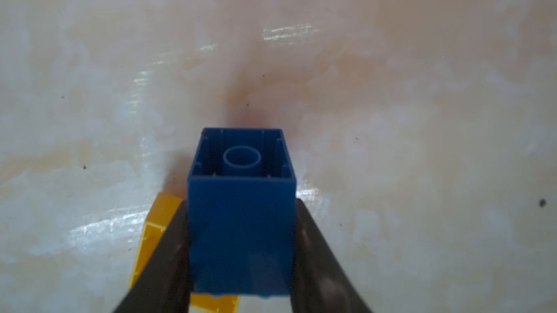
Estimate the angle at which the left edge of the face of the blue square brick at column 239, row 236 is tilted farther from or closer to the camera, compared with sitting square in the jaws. 0 deg
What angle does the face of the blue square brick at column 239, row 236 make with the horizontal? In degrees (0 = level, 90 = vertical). 3 deg
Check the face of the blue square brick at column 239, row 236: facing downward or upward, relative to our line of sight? Down
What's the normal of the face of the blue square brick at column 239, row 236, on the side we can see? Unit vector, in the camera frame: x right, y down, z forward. x=0.14, y=0.40, z=-0.90
